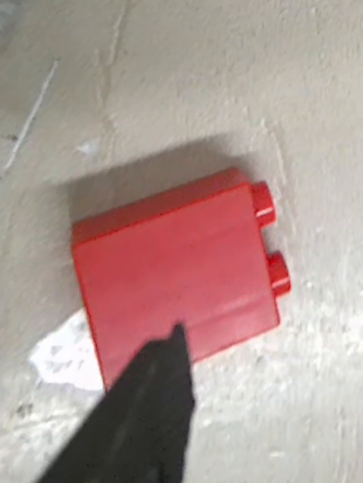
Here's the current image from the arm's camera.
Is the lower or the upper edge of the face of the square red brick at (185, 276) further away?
the lower edge
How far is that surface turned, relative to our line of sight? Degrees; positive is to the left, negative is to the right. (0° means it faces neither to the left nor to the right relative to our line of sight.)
-8
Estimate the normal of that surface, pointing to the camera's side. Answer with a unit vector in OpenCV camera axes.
(0.13, 0.31, -0.94)
